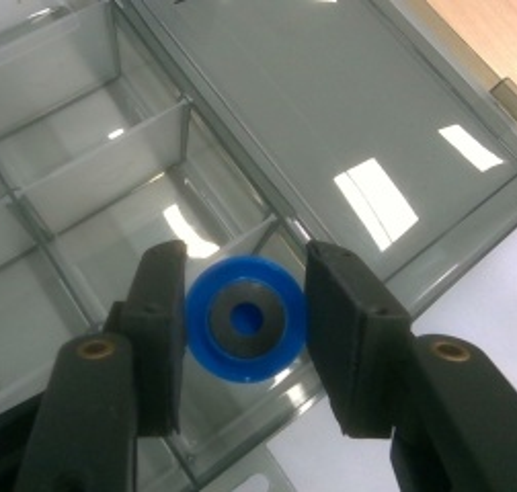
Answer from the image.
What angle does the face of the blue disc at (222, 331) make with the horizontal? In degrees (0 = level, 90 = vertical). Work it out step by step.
Normal (right, down, forward): x=0.06, y=-0.03, z=-1.00
Up: x=0.21, y=-0.25, z=-0.94
Result: 16 deg
